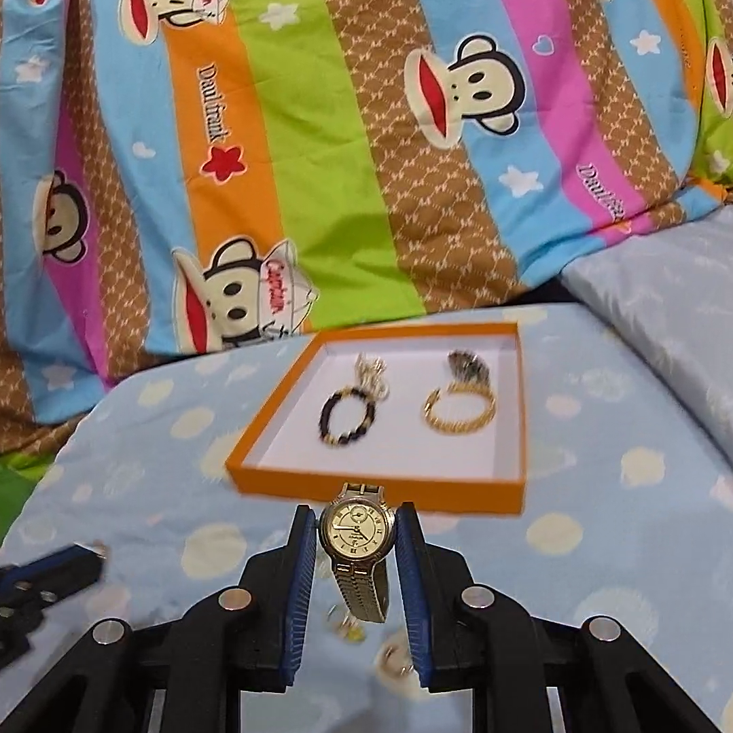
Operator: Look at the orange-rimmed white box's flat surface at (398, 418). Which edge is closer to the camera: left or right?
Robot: right
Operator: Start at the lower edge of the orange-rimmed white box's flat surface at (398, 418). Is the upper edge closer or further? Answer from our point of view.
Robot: further
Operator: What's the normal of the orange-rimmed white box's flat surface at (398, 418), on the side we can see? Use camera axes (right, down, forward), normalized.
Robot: x=-0.20, y=-0.83, z=-0.51
